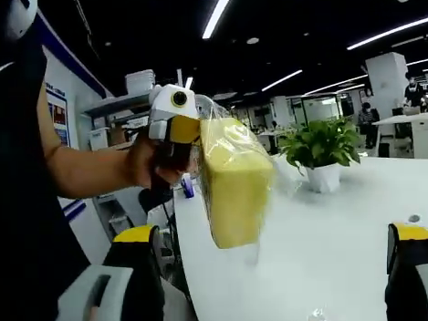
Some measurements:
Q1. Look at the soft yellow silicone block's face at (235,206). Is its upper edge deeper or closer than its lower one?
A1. Closer.

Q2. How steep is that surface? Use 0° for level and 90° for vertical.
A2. 66°.

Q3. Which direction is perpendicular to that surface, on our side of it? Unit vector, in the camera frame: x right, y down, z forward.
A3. (-0.07, 0.55, -0.83)

